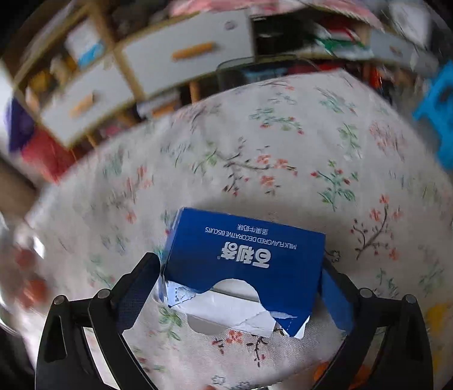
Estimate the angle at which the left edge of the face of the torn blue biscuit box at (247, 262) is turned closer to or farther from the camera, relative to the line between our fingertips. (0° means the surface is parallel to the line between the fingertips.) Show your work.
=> Normal (right, down, forward): (-0.13, -0.41, -0.90)
Line between the fingertips: (1.00, 0.01, -0.03)
Result: farther by 6 deg
